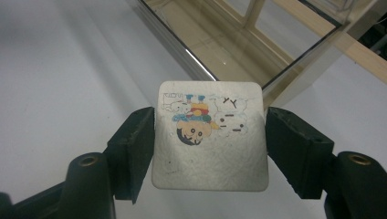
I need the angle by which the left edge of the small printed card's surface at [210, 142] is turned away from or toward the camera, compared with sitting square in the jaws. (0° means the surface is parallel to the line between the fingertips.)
away by 2°
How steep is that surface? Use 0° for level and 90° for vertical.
16°
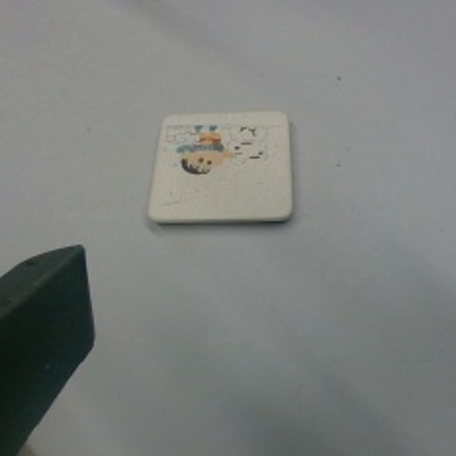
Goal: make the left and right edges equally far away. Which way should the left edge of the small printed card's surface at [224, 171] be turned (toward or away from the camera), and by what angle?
turn it toward the camera by 6°
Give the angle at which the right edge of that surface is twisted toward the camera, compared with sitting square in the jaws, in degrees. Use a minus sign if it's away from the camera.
2
